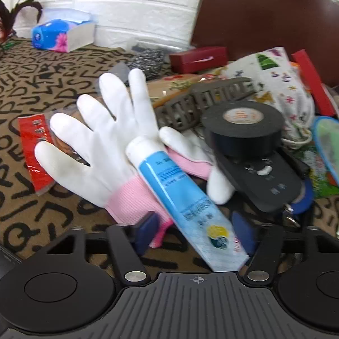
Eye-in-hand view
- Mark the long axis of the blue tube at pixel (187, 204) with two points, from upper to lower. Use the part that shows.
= (137, 137) and (239, 269)
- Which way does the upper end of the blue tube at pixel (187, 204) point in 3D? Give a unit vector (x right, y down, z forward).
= [-0.58, -0.76, 0.28]
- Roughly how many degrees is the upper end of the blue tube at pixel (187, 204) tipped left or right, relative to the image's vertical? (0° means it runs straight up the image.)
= 38° left.
